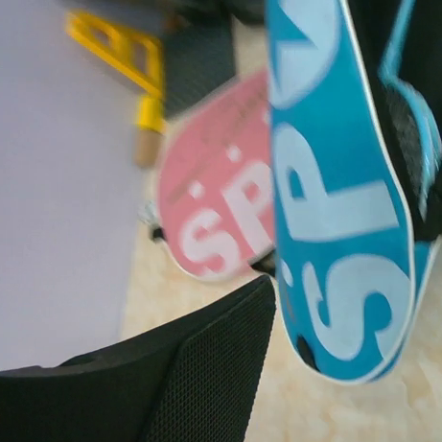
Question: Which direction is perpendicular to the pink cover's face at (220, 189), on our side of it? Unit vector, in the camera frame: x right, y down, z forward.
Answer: (-0.71, -0.16, -0.69)

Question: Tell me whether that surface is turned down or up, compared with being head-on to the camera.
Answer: up

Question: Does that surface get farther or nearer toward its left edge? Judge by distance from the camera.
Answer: farther

